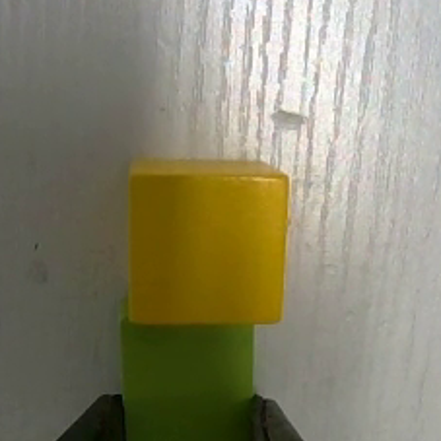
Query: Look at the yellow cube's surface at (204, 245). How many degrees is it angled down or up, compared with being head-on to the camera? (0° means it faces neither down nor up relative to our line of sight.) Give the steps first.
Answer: Normal (right, down, forward): [0.11, 0.16, -0.98]
Result: 11 deg down
